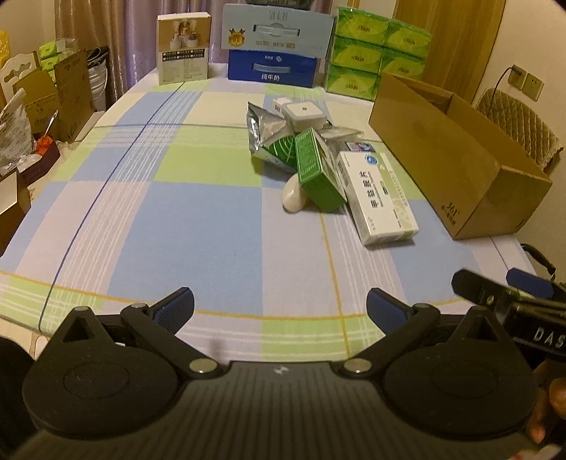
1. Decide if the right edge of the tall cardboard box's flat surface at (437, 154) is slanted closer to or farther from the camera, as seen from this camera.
closer to the camera
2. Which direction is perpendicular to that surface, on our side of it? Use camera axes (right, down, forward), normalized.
x=-0.98, y=0.05, z=-0.18
